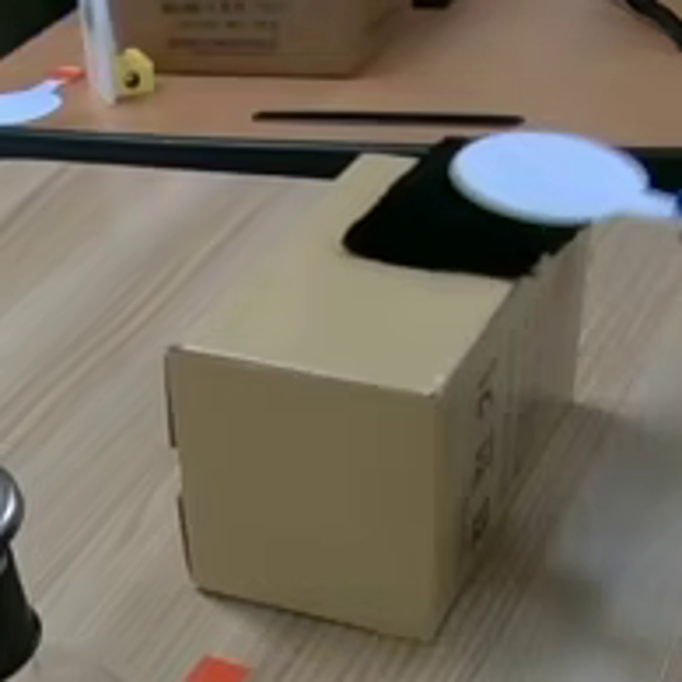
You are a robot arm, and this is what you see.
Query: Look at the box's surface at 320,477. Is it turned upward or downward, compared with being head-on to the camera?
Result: Downward
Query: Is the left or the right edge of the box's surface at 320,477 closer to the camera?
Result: The right edge
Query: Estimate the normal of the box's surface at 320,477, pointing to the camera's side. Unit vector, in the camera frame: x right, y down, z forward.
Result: (-0.39, 0.43, -0.81)
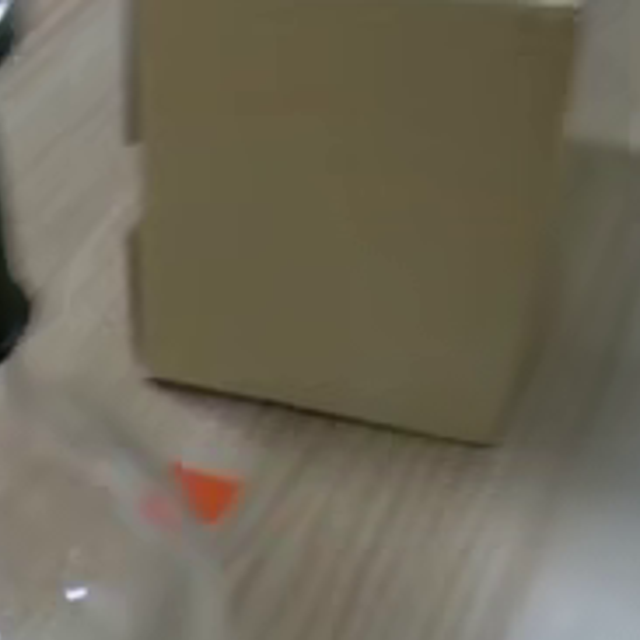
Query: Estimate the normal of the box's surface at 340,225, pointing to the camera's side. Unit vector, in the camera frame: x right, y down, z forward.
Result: (-0.29, 0.45, -0.84)
